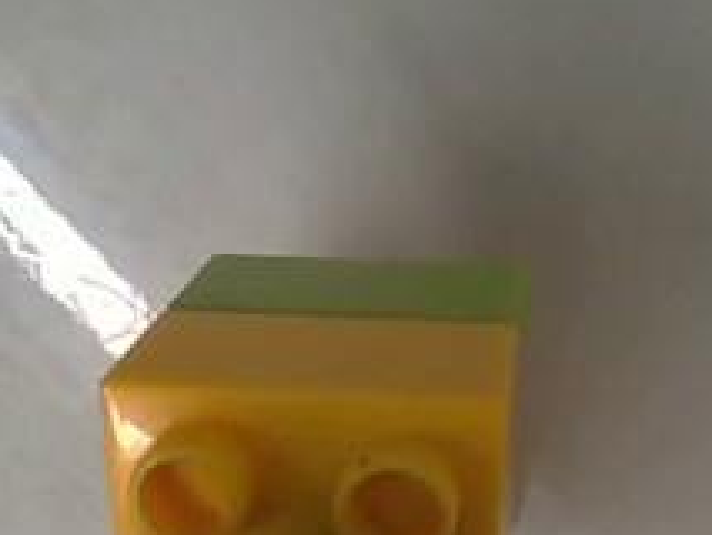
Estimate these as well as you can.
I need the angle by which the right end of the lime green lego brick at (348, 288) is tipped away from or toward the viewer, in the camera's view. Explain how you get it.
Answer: Ends: right (525, 296); left (172, 281)
Axis, left to right (right, down, forward): (1.00, 0.04, -0.07)
Result: toward by 4°
